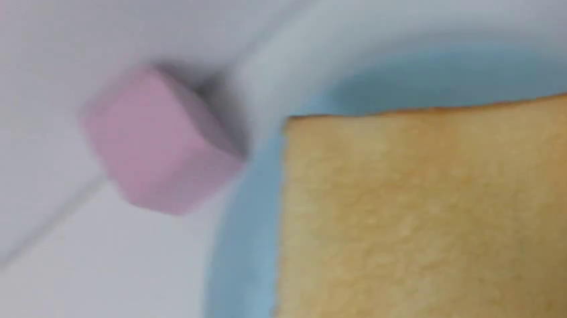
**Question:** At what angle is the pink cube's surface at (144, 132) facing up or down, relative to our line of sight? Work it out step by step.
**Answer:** Normal (right, down, forward): x=-0.43, y=-0.08, z=-0.90
Result: up by 8°

